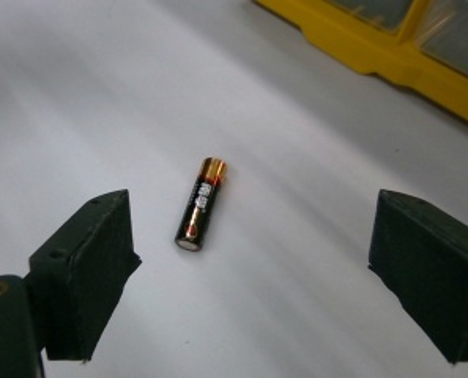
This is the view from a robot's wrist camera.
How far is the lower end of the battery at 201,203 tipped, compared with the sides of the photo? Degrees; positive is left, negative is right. 19
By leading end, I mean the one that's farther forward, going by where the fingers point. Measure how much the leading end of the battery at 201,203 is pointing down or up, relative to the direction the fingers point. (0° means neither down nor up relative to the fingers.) 44° up.
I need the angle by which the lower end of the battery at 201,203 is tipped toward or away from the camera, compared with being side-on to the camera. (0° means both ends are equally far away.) 24° toward.
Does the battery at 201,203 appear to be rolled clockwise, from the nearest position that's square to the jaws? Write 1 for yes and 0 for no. 1
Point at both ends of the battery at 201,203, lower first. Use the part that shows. 185,249 and 217,158
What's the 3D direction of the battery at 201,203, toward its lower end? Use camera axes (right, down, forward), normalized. x=-0.26, y=0.85, z=-0.46
